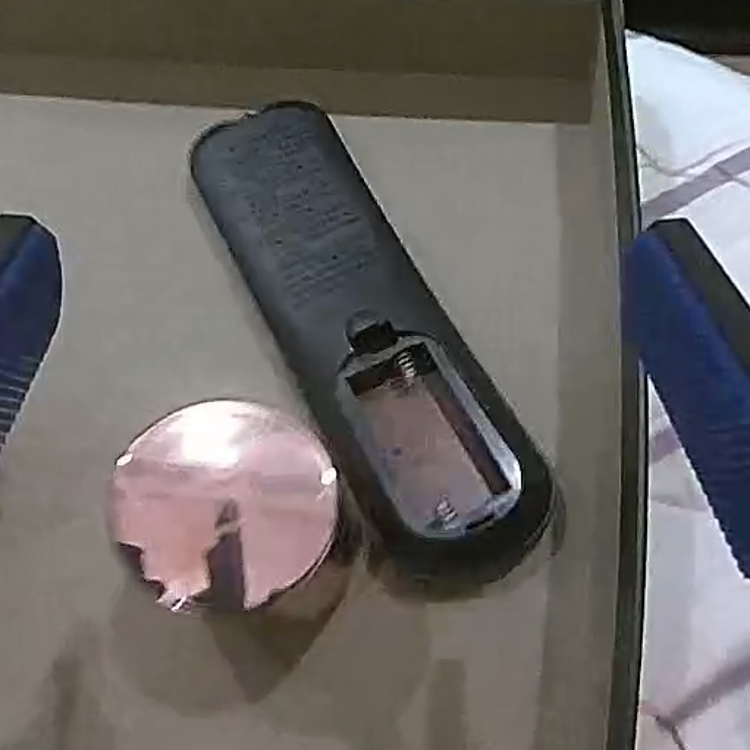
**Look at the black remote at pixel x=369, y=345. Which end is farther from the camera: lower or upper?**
Upper.

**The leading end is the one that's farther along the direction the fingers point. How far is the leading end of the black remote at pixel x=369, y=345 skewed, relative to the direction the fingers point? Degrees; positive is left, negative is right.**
26

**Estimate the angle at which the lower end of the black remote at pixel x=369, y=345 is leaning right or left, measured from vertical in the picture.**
28° right.

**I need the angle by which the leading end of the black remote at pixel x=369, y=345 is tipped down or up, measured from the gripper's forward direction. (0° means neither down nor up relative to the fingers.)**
25° up.

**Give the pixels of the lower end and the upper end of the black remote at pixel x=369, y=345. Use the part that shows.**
x=496, y=574 and x=247, y=110

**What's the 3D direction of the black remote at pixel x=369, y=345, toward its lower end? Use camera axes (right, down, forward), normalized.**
x=0.42, y=0.82, z=-0.38

